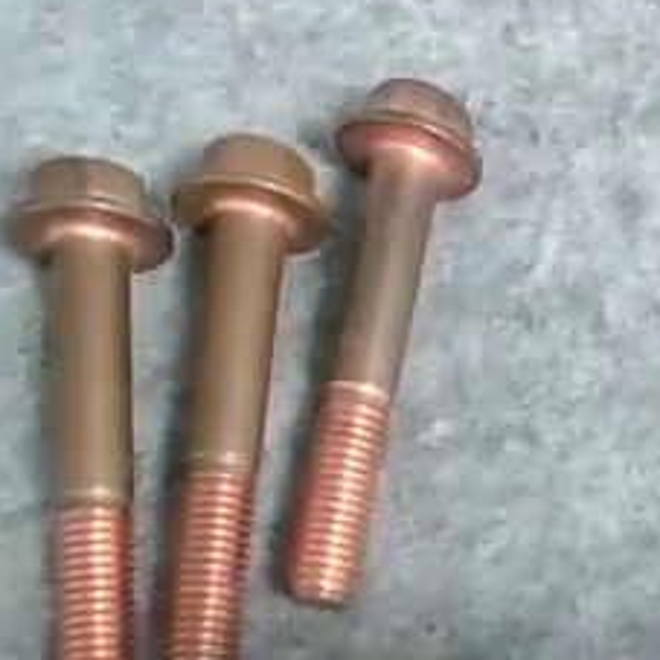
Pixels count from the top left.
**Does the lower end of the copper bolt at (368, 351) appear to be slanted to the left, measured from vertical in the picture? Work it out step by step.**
Ends: lower (314, 603); upper (425, 84)
Result: Yes

